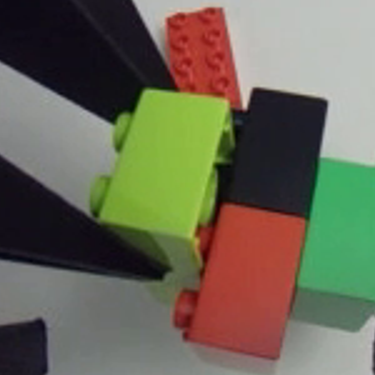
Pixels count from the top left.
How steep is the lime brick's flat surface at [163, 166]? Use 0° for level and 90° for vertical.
3°
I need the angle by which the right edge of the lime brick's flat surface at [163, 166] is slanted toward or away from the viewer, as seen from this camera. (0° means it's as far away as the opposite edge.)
11° toward the viewer
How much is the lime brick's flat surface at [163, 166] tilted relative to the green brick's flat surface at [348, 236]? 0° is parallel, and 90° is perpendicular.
2°
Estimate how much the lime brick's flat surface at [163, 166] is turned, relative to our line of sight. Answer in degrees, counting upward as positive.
27
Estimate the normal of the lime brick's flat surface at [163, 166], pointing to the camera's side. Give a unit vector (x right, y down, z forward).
(-0.14, -0.42, -0.90)
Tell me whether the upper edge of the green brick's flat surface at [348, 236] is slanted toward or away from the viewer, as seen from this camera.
away from the viewer
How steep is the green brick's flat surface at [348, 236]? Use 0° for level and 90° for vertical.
3°
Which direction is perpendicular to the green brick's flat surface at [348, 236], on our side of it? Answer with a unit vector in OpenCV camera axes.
(-0.13, -0.44, -0.89)
